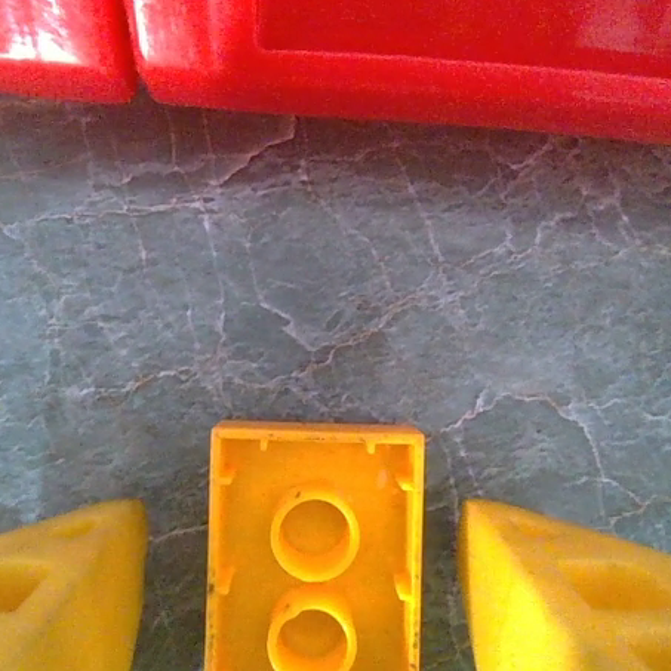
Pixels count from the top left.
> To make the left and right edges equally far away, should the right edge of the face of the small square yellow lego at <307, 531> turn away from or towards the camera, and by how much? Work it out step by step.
Normal (right, down, forward): (0.05, 0.02, -1.00)
Result: 0°.
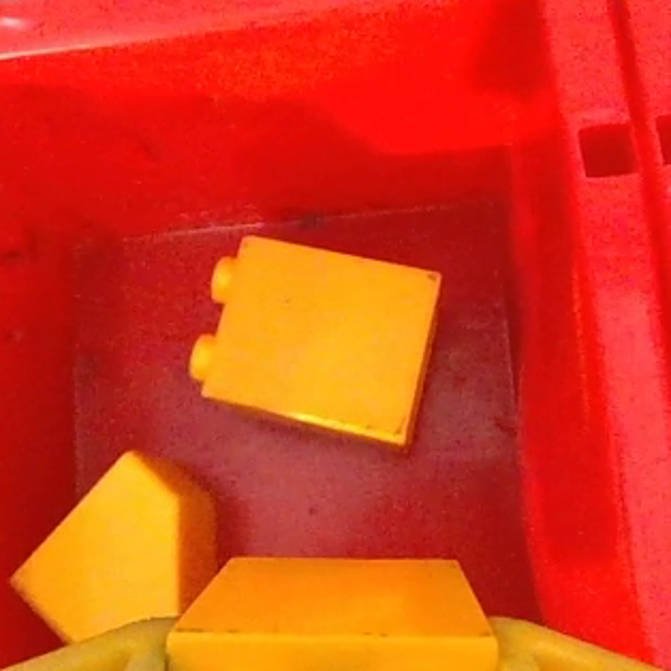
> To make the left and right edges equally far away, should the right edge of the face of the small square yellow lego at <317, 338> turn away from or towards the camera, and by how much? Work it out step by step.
Normal (right, down, forward): (-0.11, -0.20, -0.97)
Result: Turn it 8° away from the camera.
